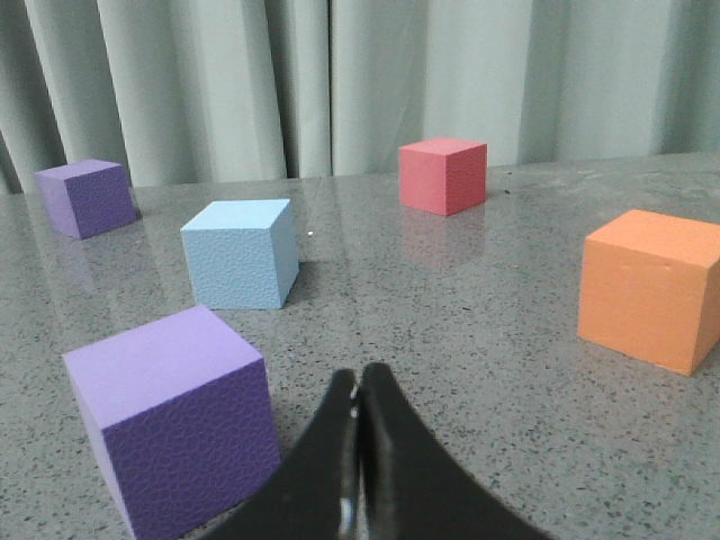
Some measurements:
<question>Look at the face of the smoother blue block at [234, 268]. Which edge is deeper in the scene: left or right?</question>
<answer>The left edge</answer>
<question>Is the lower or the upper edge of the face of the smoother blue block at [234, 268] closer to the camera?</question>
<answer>The upper edge</answer>
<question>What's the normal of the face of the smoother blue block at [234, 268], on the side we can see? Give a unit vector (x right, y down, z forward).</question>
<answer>x=-0.11, y=0.44, z=-0.89</answer>
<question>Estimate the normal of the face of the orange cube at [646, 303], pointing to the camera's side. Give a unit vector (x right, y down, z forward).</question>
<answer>x=-0.73, y=0.35, z=-0.58</answer>
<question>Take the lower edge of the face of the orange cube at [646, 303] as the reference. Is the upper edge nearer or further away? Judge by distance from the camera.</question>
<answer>Nearer</answer>
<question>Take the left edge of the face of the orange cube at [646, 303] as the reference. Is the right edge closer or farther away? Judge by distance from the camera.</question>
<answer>Closer</answer>
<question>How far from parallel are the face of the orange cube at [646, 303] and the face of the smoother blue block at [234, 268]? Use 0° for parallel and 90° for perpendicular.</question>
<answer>41 deg</answer>
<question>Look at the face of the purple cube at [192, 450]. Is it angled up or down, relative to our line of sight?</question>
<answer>Down</answer>
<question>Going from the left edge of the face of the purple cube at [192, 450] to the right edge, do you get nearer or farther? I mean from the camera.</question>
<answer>Farther</answer>
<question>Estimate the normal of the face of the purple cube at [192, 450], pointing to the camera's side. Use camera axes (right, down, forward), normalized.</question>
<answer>x=0.60, y=0.28, z=-0.75</answer>
